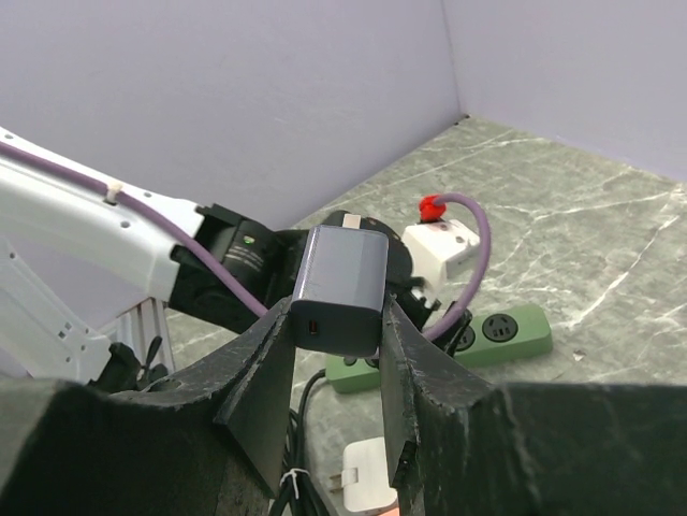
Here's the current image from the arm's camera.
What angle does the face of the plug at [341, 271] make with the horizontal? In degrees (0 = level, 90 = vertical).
26°.

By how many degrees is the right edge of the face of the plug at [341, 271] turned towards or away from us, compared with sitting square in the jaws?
Away by 4°.

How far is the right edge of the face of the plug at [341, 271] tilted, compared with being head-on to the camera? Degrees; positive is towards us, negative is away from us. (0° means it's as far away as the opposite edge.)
-4

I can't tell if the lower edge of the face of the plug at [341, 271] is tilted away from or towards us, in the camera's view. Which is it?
Towards.

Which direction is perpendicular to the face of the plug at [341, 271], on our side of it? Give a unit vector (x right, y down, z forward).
(0.05, -0.63, -0.78)

